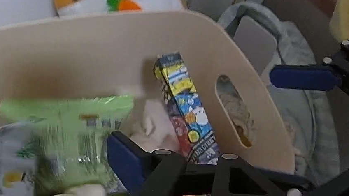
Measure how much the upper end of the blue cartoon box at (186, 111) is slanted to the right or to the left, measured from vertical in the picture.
20 deg to the left

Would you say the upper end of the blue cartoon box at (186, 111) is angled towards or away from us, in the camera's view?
away from us

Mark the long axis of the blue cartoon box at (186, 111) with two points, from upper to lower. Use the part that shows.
(164, 54) and (205, 168)

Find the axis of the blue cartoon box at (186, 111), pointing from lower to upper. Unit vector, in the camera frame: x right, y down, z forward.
(-0.35, -0.89, 0.30)

